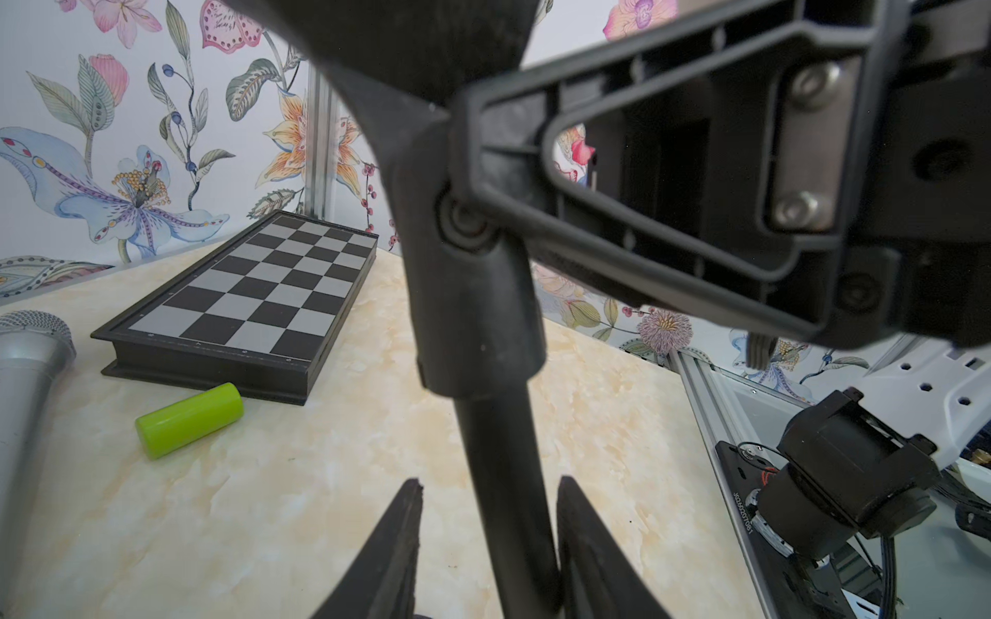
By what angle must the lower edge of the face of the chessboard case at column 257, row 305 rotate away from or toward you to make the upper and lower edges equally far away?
Turn it 57° away from me.
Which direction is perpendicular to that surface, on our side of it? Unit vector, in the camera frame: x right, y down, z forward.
x=0.29, y=-0.83, z=-0.47
